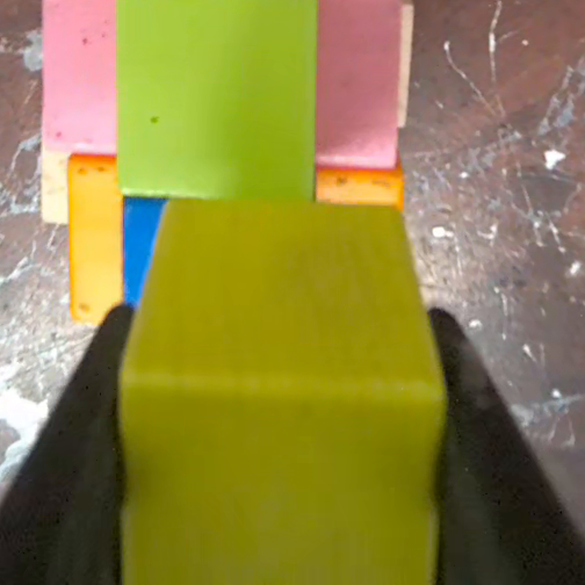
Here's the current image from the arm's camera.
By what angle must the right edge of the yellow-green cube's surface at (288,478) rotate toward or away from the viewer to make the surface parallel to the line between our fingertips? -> Turn it 4° away from the viewer
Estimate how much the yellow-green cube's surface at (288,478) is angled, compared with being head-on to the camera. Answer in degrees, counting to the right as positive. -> -3
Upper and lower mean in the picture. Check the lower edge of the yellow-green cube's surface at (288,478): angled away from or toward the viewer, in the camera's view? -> Away
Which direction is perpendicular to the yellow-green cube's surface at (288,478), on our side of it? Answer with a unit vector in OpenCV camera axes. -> (-0.03, 0.62, -0.79)
